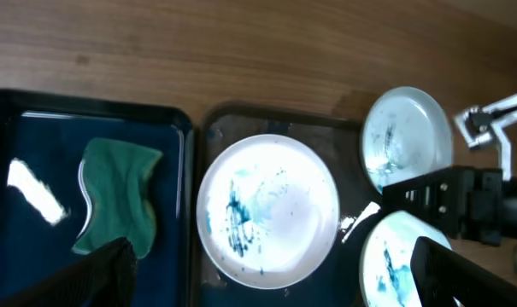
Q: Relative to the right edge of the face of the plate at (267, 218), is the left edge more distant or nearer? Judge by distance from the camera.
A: nearer
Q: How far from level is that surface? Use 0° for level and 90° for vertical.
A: 2 deg
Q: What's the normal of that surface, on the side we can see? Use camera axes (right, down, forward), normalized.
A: x=0.33, y=-0.16, z=-0.93
